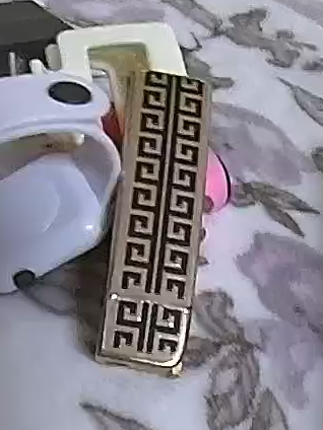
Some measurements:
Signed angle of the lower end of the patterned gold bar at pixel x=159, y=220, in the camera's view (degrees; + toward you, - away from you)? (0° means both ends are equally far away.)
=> 20
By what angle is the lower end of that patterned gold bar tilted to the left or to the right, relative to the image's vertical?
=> left by 6°
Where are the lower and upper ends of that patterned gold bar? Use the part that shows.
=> x=141, y=369 and x=172, y=73
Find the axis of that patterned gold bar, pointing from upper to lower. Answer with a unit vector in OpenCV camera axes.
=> x=-0.12, y=0.93, z=-0.34
